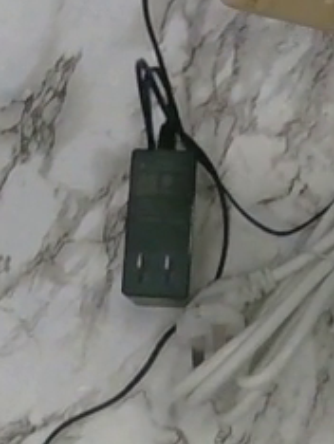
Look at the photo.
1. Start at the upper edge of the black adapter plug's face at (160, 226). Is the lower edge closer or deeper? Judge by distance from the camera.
closer
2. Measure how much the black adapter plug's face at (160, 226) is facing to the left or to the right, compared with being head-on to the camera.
to the left by 3°
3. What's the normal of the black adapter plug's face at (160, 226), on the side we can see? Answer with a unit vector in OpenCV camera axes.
[-0.04, -0.26, -0.97]
